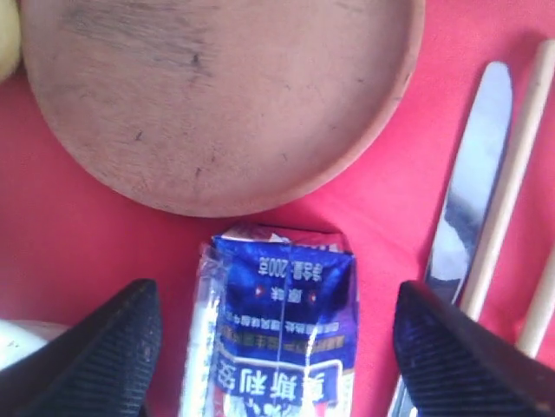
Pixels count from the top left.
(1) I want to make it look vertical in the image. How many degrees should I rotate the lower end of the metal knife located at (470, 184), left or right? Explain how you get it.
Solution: Ends: lower (439, 299); upper (505, 62)
Result: Turn it right by 15°
